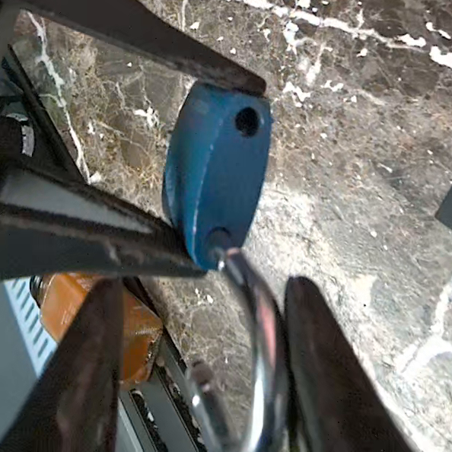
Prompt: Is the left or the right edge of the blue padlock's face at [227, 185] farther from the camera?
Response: right

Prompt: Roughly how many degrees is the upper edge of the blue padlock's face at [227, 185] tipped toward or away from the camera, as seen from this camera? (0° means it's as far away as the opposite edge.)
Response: 15 degrees toward

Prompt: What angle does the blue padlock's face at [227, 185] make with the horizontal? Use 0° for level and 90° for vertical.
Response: 61 degrees

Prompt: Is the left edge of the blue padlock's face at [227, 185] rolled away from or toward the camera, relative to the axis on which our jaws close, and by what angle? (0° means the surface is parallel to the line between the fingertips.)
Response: 18 degrees toward

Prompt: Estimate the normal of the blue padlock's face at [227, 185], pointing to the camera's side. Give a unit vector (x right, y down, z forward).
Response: (0.37, 0.30, -0.88)

